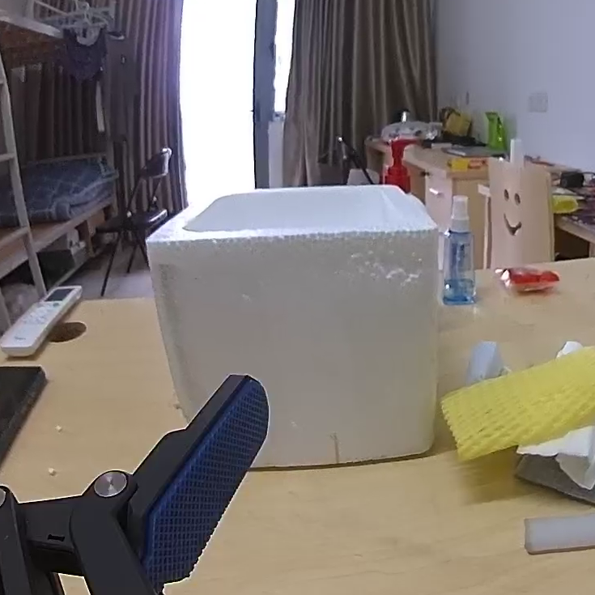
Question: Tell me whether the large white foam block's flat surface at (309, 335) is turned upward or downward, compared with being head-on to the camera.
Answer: down

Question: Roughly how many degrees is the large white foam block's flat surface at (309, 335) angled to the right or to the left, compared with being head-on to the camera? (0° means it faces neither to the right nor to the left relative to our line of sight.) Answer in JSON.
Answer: {"direction": "left", "degrees": 1}

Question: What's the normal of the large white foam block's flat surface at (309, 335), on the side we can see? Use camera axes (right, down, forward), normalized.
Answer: [-0.04, 0.36, -0.93]

